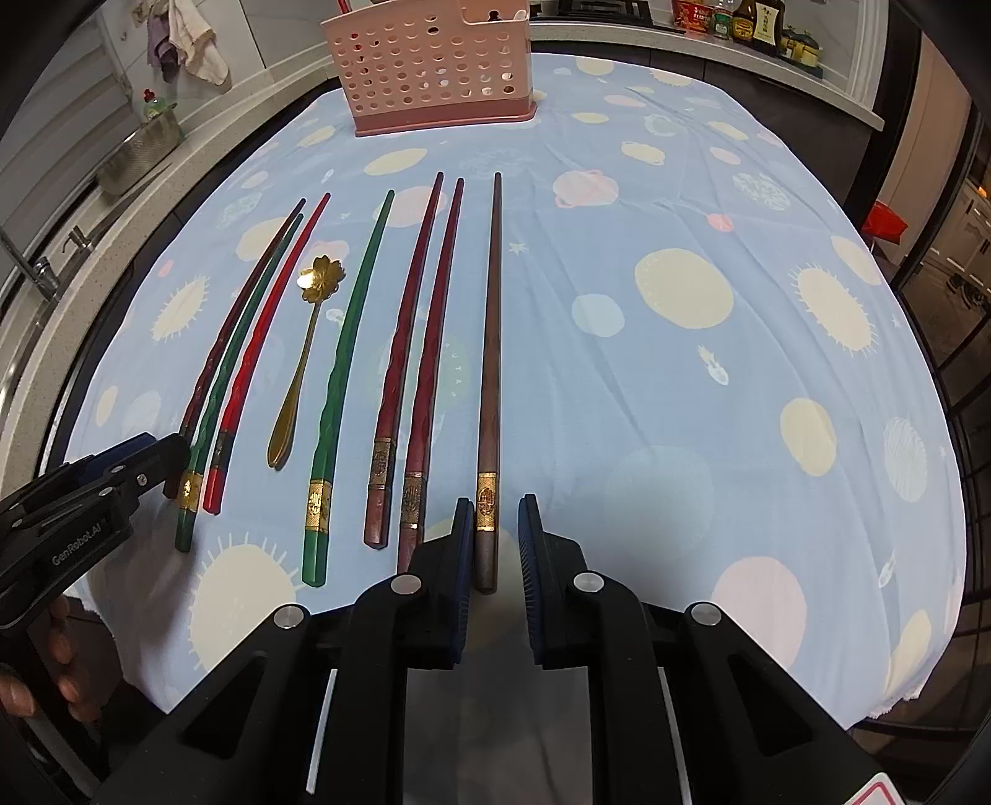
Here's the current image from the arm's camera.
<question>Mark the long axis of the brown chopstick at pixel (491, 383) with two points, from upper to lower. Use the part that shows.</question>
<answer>(497, 173) and (486, 594)</answer>
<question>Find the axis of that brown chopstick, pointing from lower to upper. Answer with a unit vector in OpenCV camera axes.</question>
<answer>x=0.02, y=-0.88, z=0.47</answer>
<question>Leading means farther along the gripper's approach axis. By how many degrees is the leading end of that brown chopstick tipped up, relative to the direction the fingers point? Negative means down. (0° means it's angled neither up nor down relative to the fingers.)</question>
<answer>49</answer>
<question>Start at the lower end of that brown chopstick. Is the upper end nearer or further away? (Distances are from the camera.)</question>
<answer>further away</answer>
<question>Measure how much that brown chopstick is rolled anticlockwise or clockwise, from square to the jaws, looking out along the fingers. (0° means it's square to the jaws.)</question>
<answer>1° clockwise</answer>
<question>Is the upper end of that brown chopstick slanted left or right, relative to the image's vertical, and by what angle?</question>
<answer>2° right</answer>
